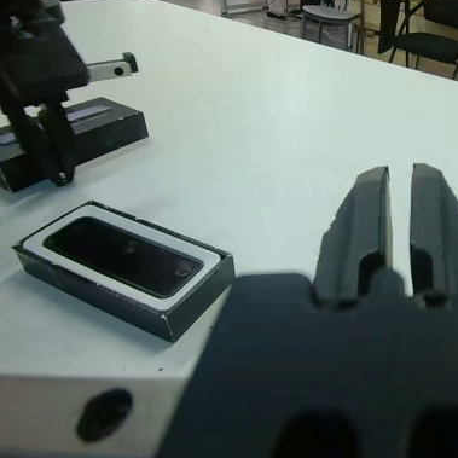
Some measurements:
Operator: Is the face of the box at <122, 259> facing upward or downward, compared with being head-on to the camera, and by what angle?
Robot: 47 deg up
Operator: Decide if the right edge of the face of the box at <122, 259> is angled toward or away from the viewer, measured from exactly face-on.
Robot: Toward
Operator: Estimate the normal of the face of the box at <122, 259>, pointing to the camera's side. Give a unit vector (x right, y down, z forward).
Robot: (-0.10, -0.75, -0.65)
